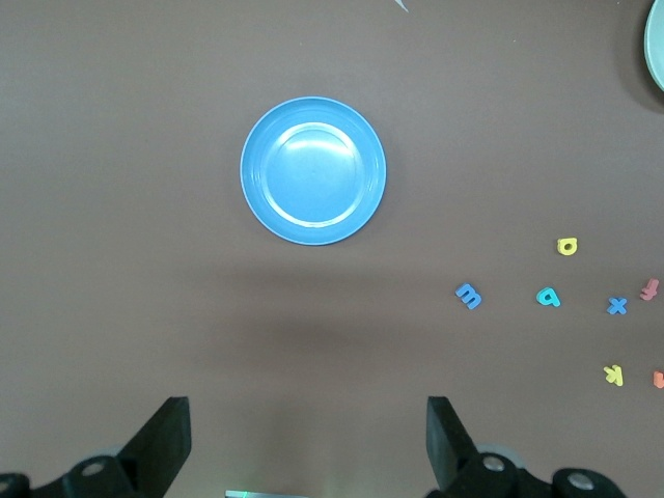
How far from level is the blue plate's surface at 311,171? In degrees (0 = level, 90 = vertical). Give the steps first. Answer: Normal (right, down, forward): [-0.01, 0.18, -0.98]
Up: [-0.02, 0.16, -0.99]
Result: 1°
